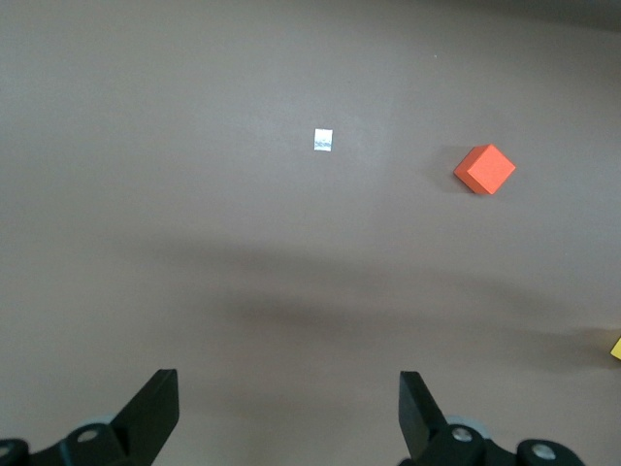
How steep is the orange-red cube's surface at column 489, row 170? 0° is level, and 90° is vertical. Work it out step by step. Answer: Normal (right, down, forward): (0.01, 0.17, -0.99)
Up: (0.03, 0.13, -0.99)
Result: 2°
